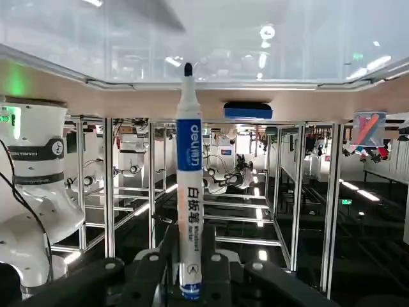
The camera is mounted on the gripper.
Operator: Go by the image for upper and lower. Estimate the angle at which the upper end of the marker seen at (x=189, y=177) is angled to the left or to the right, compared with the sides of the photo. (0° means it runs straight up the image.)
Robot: to the left by 1 degree
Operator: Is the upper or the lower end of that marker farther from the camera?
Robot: the lower end
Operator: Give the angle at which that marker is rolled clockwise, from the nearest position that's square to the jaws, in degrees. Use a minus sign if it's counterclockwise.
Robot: 0
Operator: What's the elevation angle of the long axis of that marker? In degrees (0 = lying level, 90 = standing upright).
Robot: 88 degrees
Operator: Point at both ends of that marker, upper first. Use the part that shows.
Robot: (x=188, y=63) and (x=191, y=299)
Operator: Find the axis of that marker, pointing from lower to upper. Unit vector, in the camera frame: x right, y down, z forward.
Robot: (-0.01, -0.99, -0.10)
